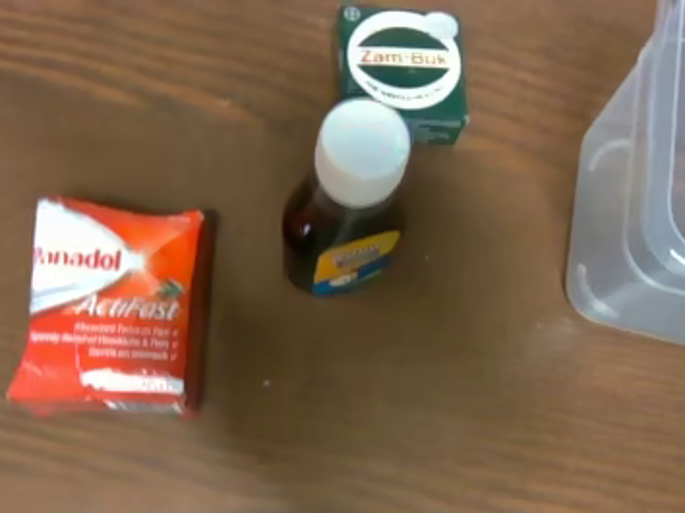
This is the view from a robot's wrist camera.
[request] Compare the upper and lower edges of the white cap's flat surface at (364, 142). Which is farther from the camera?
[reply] Upper.
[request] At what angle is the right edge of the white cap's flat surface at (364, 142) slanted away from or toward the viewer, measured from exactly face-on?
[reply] Away by 8°.
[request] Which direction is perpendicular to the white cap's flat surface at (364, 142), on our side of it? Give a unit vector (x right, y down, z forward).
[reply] [0.09, -0.24, -0.97]
